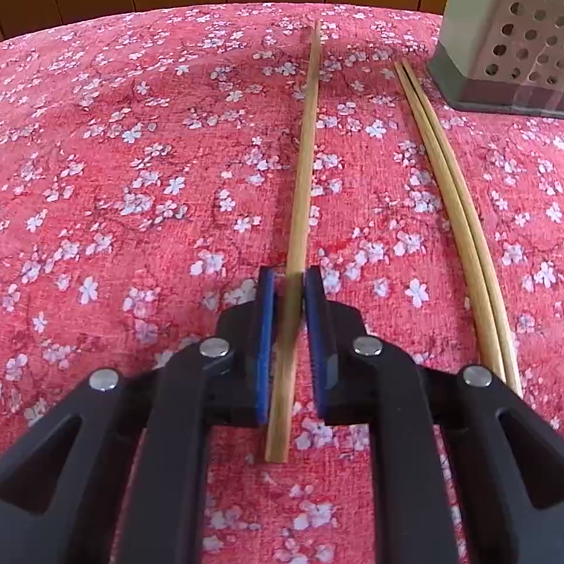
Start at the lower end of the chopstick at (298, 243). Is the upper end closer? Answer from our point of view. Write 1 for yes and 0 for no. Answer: 0
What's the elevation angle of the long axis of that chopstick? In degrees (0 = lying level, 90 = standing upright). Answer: 0°
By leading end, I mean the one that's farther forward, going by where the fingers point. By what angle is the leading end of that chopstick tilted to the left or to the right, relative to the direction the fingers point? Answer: 7° right
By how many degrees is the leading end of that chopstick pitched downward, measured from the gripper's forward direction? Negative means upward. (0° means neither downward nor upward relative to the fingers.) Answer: -37
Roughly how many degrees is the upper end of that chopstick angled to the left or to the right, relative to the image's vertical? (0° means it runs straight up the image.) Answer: 6° right
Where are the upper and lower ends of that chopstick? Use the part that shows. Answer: (317, 20) and (274, 462)
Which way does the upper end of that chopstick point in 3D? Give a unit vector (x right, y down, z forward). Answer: (0.11, -0.91, 0.40)
